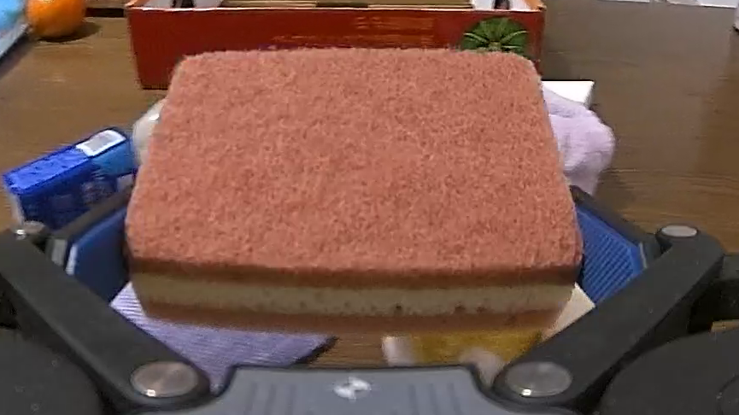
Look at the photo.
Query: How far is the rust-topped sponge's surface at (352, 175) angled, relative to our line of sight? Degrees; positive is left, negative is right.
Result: -2
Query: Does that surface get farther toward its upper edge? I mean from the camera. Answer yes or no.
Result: yes
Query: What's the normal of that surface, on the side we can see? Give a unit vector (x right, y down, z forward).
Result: [0.05, -0.60, -0.80]
